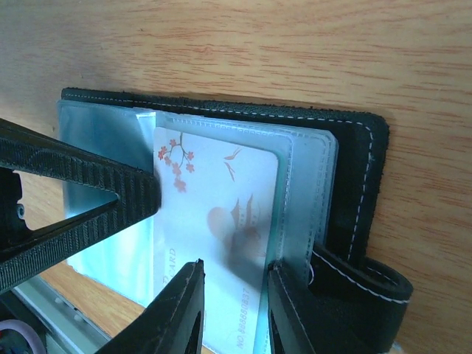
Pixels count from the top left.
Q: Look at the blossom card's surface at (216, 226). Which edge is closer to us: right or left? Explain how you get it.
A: Normal (right, down, forward): [-0.57, 0.20, -0.80]
Result: Right.
